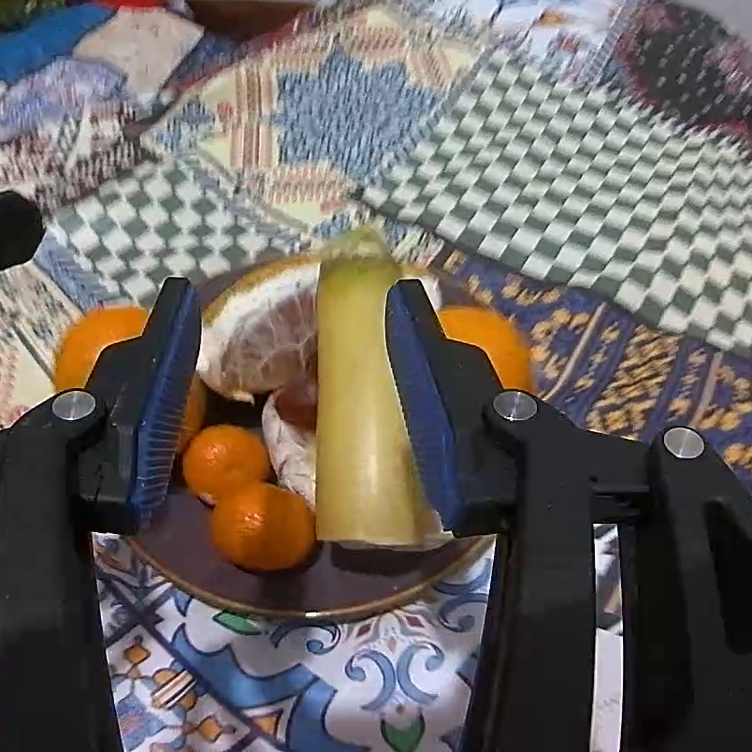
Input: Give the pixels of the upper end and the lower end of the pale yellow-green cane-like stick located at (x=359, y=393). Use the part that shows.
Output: (x=348, y=232) and (x=366, y=552)
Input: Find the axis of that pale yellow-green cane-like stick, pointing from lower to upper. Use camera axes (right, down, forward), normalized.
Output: (-0.08, -0.92, 0.39)
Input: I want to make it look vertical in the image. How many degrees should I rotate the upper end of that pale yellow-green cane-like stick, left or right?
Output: Turn it right by 3°.
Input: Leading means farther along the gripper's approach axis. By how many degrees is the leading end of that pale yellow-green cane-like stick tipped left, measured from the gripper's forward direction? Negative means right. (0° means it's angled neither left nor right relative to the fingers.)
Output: 0
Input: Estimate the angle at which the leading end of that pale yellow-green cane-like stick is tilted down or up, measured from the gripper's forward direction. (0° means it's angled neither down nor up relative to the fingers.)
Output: Up by 30°.
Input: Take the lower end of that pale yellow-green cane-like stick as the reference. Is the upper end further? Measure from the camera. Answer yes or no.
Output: Yes.
